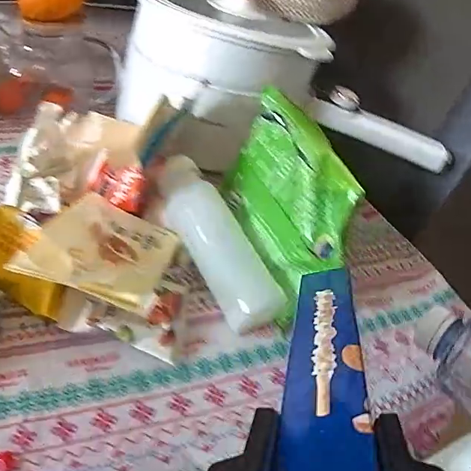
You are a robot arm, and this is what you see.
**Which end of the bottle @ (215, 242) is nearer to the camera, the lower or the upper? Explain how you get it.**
Ends: upper (165, 160); lower (267, 323)
Axis, lower to upper (right, down, forward): (-0.50, -0.76, 0.42)
Result: lower

